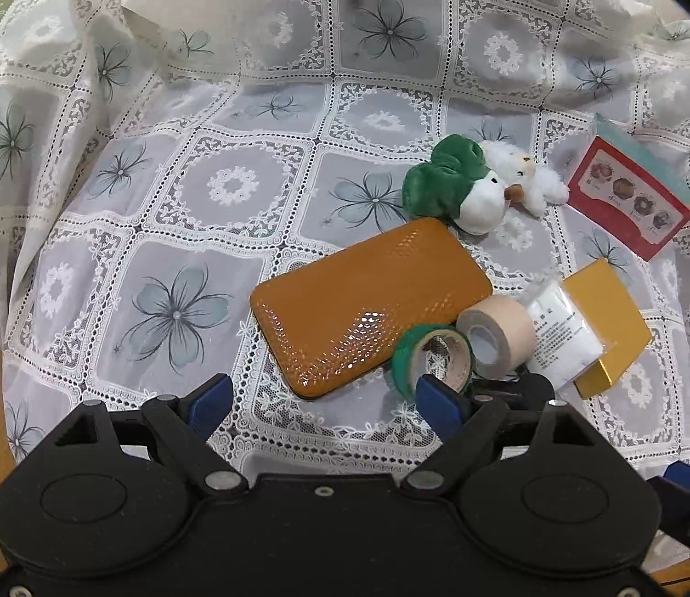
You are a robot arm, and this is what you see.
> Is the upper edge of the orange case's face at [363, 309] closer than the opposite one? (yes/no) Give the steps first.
Normal (right, down, forward): (0.08, -0.47, -0.88)
Result: no
